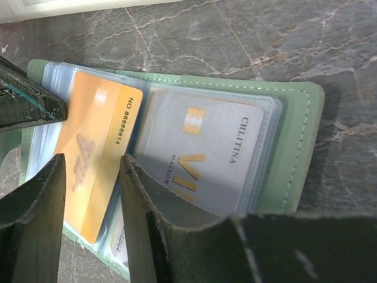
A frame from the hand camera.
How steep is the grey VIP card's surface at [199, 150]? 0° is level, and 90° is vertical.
3°
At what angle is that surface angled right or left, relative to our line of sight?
Left by 22°
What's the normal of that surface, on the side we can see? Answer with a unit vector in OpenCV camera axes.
x=-0.40, y=-0.06, z=-0.92
